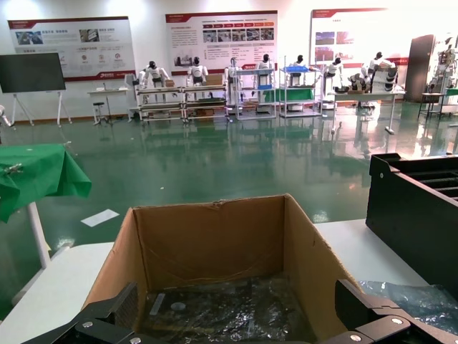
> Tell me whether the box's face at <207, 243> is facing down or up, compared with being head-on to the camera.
down
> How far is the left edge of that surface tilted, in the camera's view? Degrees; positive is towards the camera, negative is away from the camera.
2
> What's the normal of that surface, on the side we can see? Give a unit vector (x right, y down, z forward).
(0.09, 0.28, -0.96)
